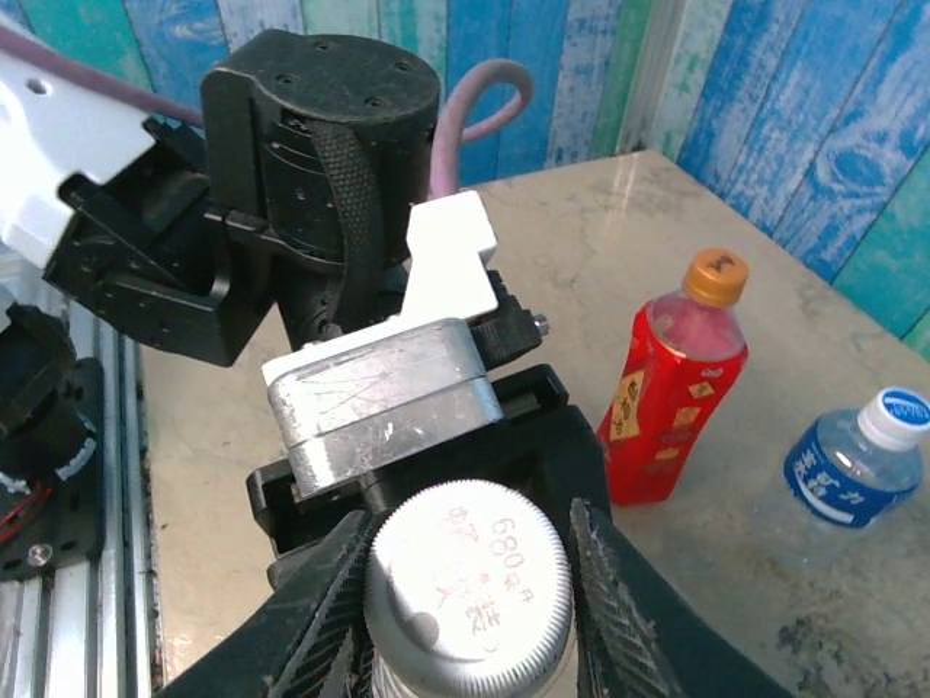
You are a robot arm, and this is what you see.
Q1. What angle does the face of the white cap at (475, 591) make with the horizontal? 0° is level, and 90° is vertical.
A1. 14°.

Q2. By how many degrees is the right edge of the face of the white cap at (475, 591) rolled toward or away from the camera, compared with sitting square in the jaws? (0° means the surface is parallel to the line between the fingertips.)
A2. 2° toward the camera.

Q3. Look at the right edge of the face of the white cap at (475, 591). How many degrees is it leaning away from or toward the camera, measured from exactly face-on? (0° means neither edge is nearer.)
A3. 3° toward the camera.

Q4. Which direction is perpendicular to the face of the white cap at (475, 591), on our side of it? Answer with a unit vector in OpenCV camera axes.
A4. (-0.06, -0.50, -0.87)

